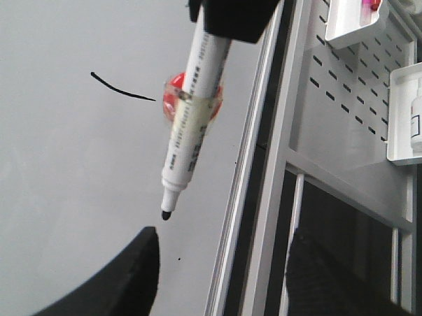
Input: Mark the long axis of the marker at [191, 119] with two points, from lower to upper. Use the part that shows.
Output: [164, 220] and [219, 13]
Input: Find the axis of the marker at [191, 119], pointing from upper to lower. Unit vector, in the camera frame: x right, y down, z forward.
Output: [-0.26, 0.84, 0.47]
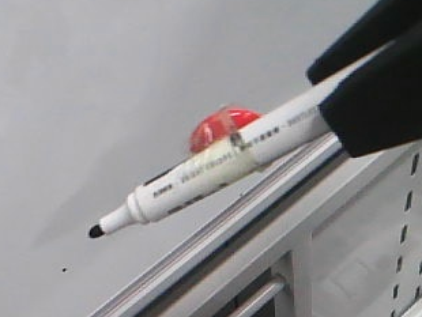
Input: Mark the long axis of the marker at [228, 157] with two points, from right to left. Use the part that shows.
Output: [378, 66] and [91, 240]
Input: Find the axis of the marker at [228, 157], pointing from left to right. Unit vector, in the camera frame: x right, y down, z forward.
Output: [0.82, -0.51, -0.27]
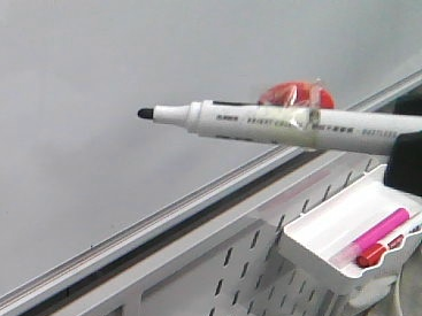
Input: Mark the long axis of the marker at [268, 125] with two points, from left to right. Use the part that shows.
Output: [138, 111] and [418, 141]
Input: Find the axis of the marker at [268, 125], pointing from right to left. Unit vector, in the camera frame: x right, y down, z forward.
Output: [-0.98, -0.16, 0.13]
